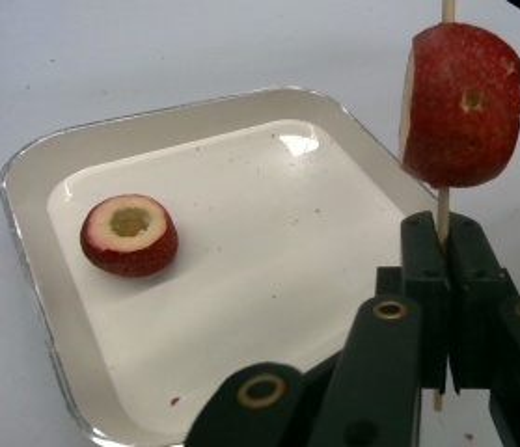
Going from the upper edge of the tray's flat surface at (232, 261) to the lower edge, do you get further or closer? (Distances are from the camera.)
Closer.

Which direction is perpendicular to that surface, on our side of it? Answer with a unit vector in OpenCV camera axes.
(-0.03, -0.65, -0.76)

